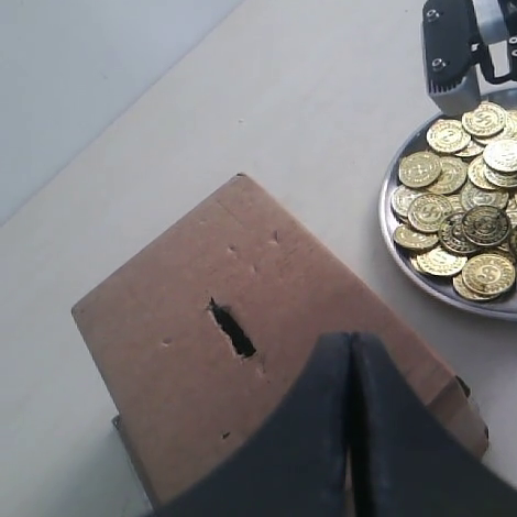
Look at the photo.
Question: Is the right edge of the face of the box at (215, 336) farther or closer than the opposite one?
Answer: Closer

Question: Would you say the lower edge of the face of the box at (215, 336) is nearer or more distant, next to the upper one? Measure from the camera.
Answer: Nearer

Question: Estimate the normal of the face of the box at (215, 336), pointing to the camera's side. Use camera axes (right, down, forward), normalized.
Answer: (-0.43, -0.49, -0.76)

